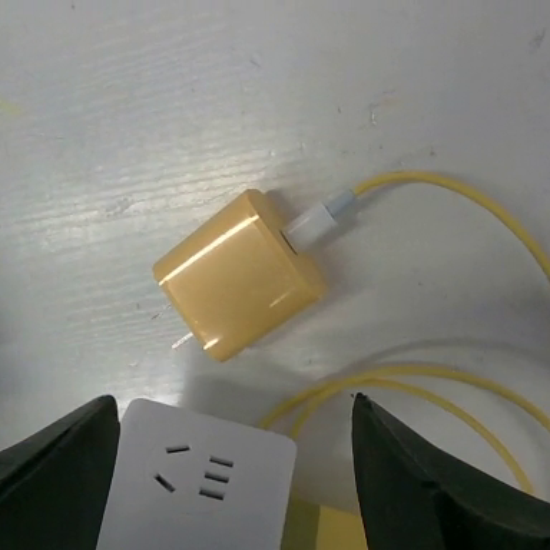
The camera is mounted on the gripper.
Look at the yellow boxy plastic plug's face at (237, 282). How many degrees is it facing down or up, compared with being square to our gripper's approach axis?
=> 36 degrees up
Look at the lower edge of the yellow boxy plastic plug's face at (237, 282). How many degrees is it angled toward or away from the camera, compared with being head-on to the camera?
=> 9 degrees away
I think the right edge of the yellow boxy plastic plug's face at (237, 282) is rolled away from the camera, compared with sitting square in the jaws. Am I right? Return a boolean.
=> false
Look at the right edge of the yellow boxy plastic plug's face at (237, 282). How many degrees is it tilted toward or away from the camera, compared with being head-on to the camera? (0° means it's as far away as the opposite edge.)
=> 17 degrees toward
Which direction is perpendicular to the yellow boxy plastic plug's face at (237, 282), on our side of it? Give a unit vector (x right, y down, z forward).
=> [-0.22, 0.13, -0.97]
